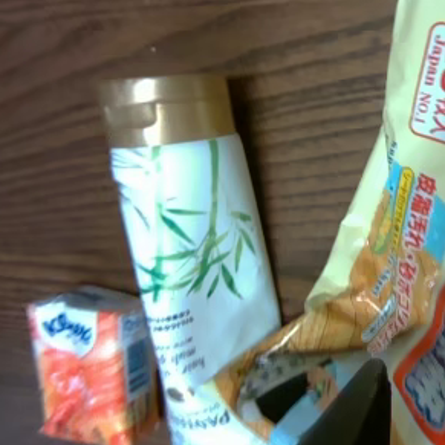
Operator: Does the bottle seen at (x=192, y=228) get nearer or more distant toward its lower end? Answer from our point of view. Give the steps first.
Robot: Ends: lower (x=227, y=376); upper (x=156, y=76)
Axis, upper to lower (right, down, forward): x=0.20, y=0.95, z=0.24
Result: more distant
